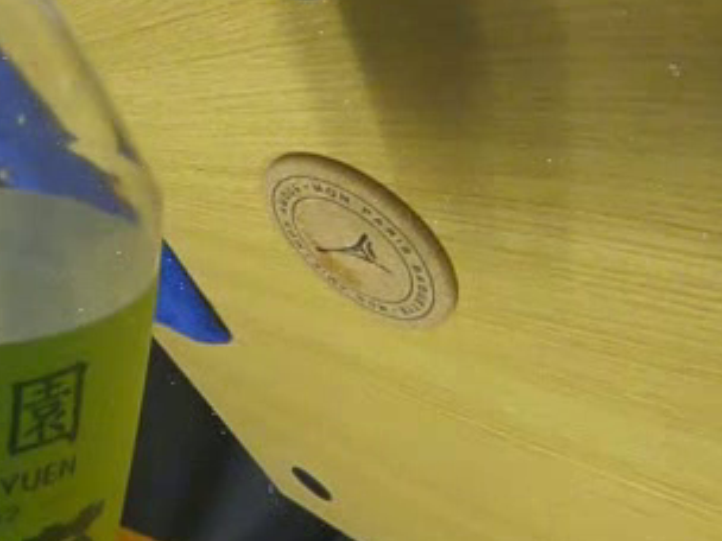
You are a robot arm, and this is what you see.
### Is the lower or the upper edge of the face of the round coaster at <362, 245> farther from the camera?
lower

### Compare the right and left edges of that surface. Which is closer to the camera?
right

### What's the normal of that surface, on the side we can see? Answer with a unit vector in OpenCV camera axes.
x=-0.56, y=0.69, z=-0.45

